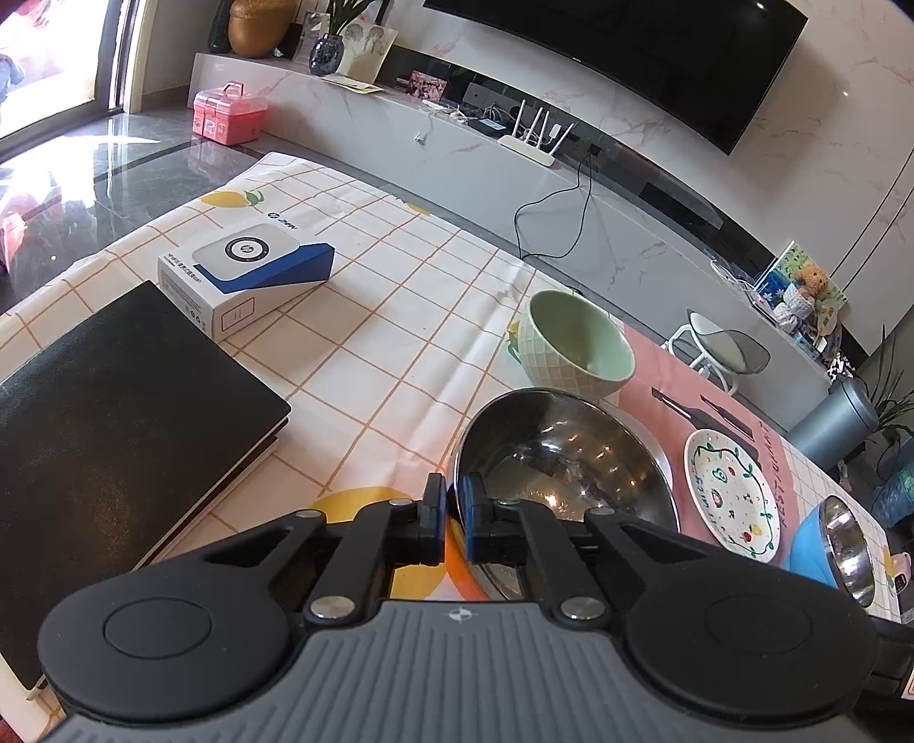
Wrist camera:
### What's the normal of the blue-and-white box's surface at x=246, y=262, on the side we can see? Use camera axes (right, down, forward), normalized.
(0.36, -0.66, -0.66)

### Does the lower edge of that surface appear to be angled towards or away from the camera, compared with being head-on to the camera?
towards

